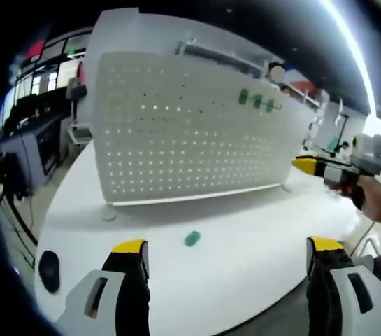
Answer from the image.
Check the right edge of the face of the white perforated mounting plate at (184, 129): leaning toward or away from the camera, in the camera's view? Away from the camera
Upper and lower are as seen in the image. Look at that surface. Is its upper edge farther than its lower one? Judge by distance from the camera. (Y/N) N
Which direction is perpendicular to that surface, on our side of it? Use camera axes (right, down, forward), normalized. [0.29, 0.50, -0.82]
